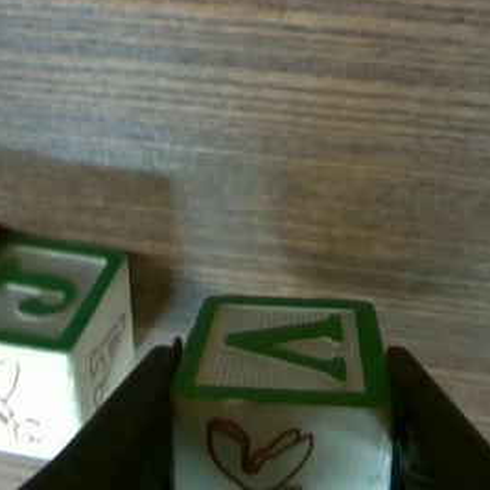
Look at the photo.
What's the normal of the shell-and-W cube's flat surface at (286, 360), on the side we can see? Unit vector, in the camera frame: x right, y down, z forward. [0.01, -0.92, -0.39]
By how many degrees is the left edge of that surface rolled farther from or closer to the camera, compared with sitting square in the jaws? closer by 1°
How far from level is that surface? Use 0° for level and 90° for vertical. 77°
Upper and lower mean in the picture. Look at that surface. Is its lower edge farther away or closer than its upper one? closer
